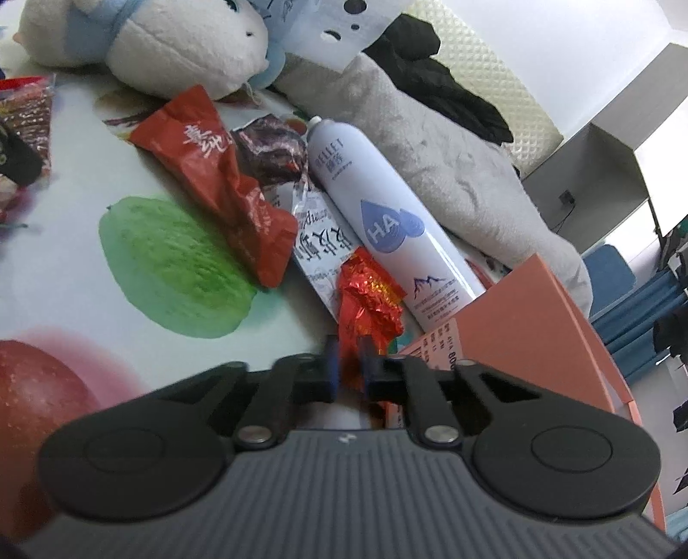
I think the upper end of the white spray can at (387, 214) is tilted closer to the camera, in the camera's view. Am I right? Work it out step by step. Ends: upper (313, 117); lower (456, 313)
Axis, lower to upper (right, down, forward): [-0.53, -0.83, 0.20]
Result: No
